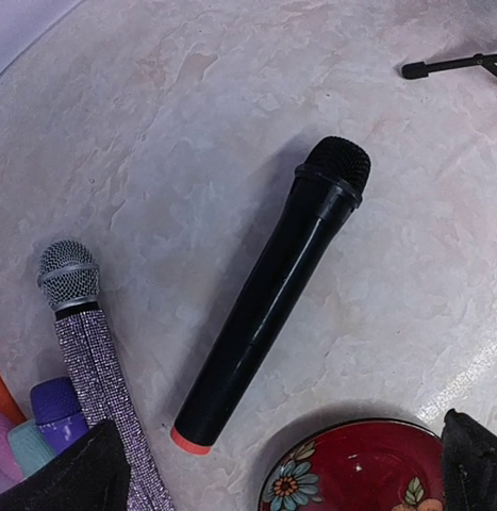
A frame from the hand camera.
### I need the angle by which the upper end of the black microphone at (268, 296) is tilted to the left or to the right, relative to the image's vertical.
to the right by 29°

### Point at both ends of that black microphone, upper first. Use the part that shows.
(351, 142) and (184, 449)

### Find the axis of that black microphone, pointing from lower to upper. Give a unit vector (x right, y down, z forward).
x=0.47, y=-0.88, z=-0.05

